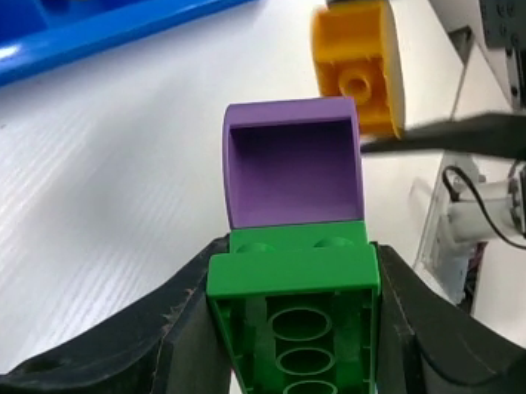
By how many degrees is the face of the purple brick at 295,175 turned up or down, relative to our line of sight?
Up by 26 deg.
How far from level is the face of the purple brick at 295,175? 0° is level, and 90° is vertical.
52 deg.
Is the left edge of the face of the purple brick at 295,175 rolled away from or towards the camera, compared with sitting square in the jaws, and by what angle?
0 deg.
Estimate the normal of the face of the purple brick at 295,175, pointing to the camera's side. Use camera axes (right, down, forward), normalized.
x=-0.11, y=-0.40, z=-0.91
